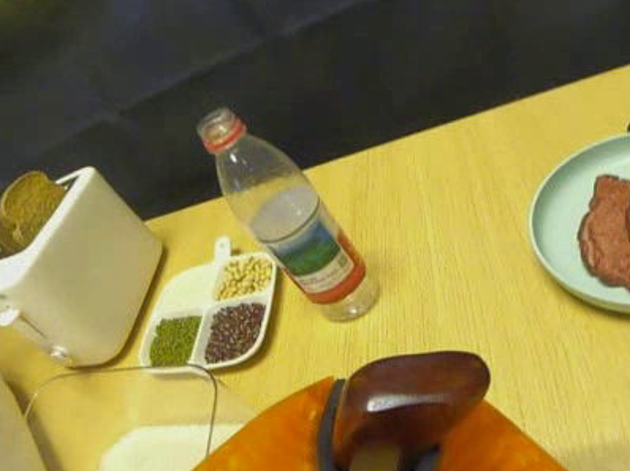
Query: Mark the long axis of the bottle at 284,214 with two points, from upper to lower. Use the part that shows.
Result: 207,115 and 366,311
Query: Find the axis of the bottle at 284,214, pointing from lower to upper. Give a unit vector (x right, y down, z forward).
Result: (-0.51, -0.72, -0.46)
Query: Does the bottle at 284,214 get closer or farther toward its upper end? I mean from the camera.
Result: closer
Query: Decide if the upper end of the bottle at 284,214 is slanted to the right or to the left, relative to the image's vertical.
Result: left
